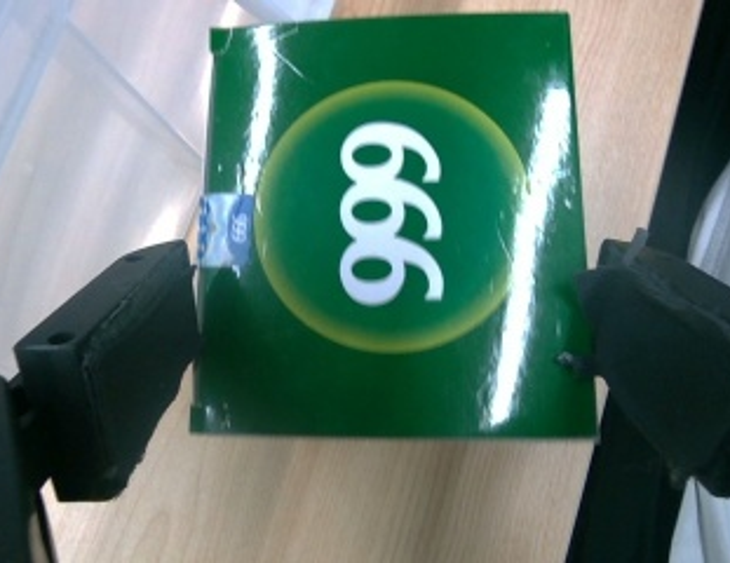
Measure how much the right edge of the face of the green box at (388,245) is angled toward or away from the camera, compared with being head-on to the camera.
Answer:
2 deg toward
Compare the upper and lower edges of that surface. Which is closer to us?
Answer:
Lower
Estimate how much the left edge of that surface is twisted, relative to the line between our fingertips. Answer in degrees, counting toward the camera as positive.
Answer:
-5
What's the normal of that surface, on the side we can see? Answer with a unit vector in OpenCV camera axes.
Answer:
[-0.07, -0.14, -0.99]
